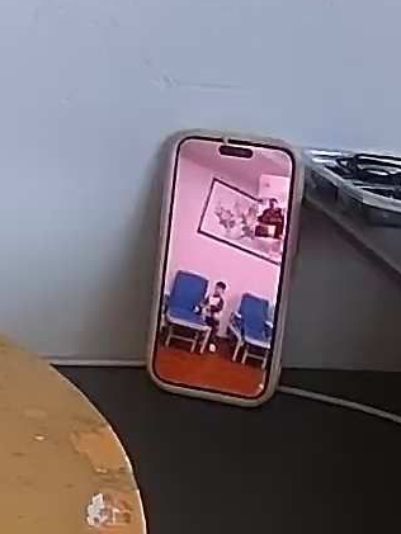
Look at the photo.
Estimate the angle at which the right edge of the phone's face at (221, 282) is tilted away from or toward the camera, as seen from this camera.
8 deg toward the camera

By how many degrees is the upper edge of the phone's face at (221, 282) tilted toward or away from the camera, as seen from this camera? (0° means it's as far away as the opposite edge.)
2 deg toward the camera

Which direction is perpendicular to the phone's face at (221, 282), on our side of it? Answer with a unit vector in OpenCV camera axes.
(-0.16, 0.02, -0.99)

